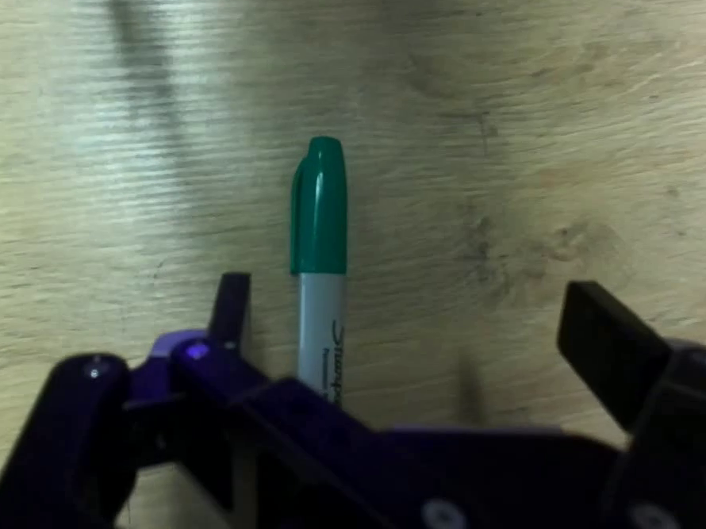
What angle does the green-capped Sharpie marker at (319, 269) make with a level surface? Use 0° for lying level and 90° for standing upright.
0°
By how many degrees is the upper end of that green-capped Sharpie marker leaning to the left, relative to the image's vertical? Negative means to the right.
2
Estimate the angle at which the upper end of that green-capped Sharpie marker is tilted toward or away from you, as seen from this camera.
away by 3°
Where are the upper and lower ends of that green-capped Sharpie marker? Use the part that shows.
(316, 136) and (323, 404)
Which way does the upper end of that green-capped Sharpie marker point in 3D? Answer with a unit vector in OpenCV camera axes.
(-0.03, -1.00, 0.06)
